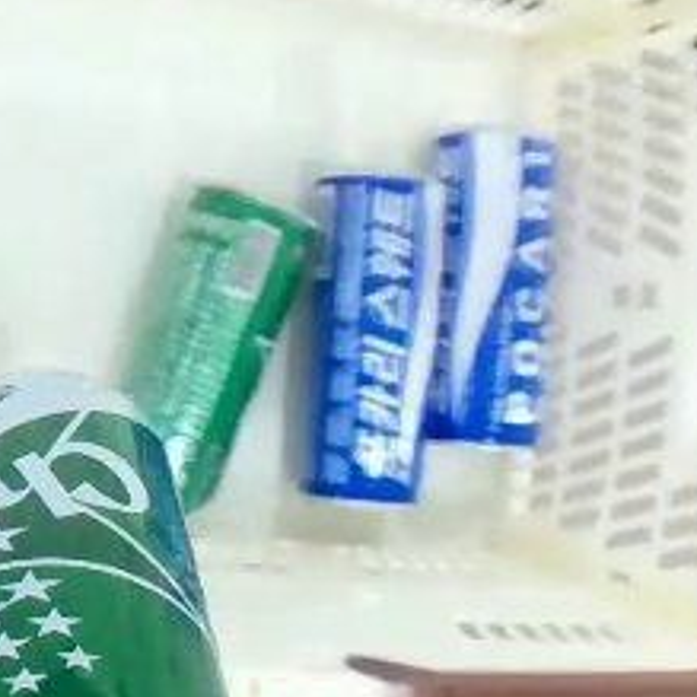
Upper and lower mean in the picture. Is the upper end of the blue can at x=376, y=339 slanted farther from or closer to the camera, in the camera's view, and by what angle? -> 1 degree farther.
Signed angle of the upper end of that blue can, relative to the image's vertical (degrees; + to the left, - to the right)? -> -3
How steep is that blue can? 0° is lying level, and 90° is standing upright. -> 1 degree.
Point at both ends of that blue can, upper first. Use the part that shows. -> x=381, y=176 and x=366, y=501
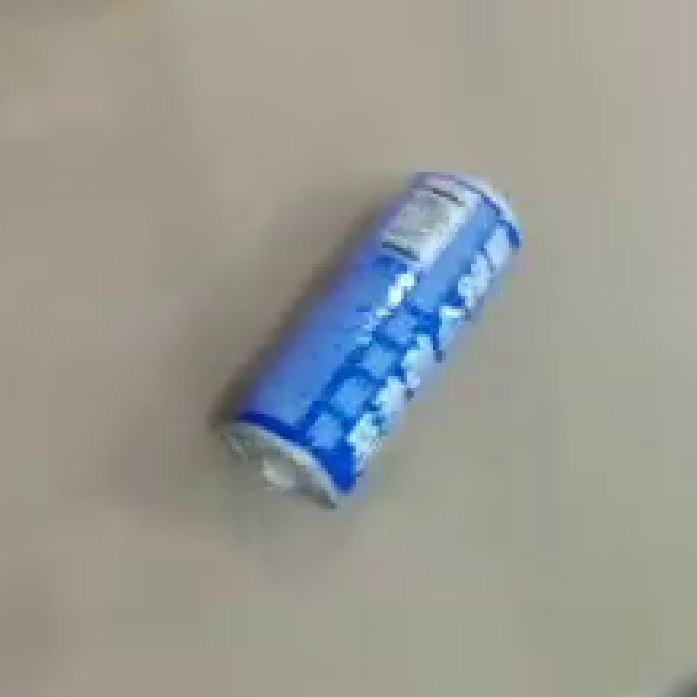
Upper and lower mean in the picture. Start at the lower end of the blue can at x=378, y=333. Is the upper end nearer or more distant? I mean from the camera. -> More distant.
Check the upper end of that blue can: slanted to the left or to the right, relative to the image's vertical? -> Right.
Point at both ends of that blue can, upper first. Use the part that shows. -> x=484, y=184 and x=272, y=482
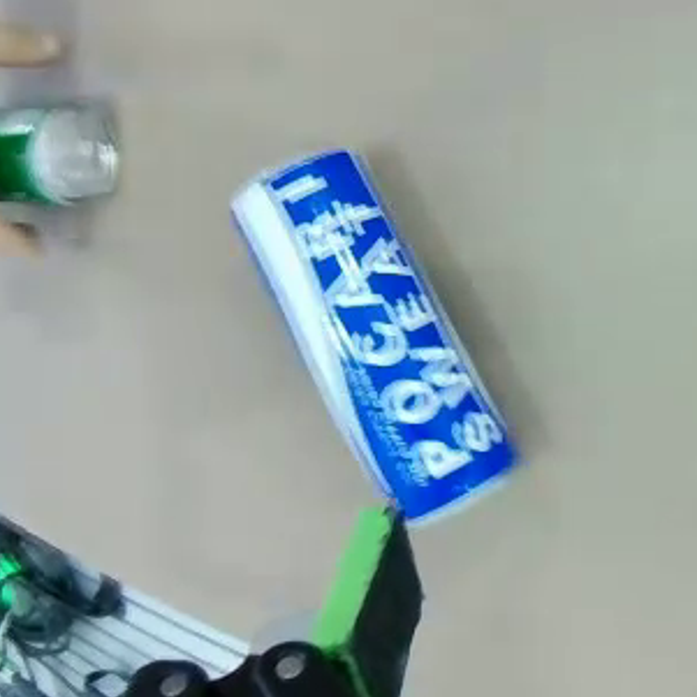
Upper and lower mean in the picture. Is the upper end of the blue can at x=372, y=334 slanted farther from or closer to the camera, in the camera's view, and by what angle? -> 4 degrees farther.
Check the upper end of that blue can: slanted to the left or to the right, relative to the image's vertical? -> Left.
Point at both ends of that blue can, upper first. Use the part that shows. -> x=289, y=161 and x=464, y=504
